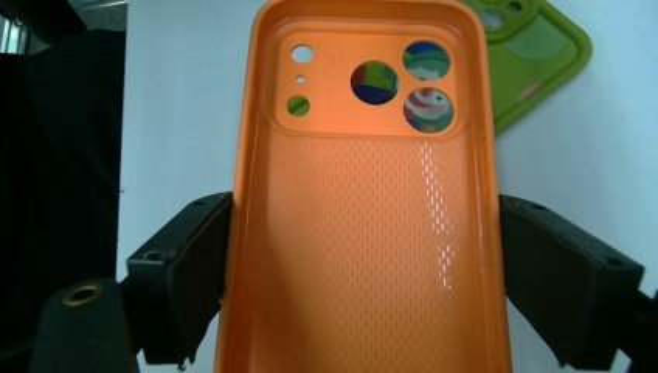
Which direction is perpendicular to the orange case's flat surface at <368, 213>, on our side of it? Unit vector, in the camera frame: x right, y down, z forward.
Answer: (0.00, -0.29, -0.96)
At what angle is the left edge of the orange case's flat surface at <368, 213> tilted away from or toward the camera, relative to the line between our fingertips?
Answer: 0 deg
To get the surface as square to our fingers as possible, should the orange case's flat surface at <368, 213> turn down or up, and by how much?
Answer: turn it 34 deg down
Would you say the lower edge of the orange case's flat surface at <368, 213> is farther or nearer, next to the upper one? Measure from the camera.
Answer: nearer
